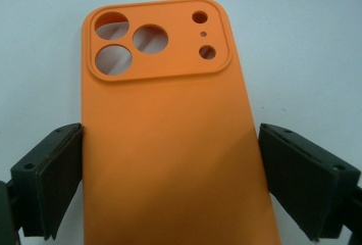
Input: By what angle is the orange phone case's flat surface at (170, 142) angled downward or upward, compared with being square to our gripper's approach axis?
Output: 33° upward
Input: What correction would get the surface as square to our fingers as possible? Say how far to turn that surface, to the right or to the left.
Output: Turn it 1° to the right
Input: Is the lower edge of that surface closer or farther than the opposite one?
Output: Closer
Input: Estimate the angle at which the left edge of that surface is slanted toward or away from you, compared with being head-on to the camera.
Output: 5° toward me
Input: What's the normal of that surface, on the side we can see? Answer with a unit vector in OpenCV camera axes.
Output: [0.13, -0.26, -0.96]
